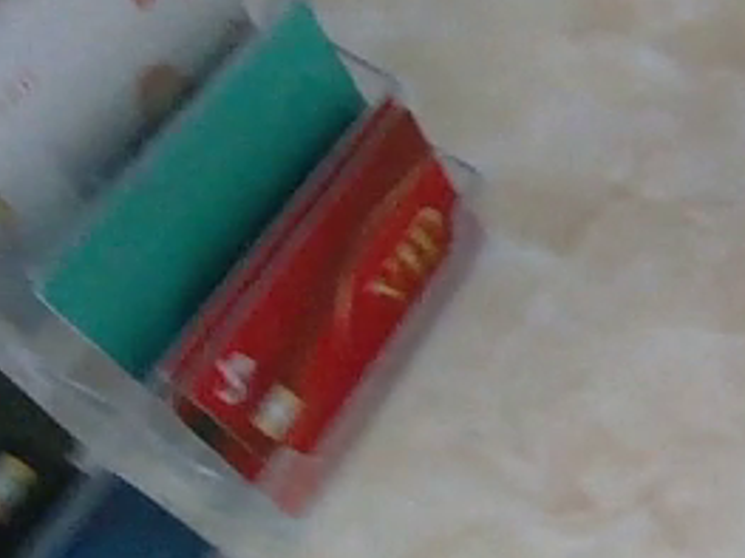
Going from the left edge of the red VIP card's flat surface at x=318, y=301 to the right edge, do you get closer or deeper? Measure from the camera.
deeper
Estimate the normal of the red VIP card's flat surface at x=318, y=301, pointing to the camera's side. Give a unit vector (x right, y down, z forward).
[0.76, 0.22, -0.62]
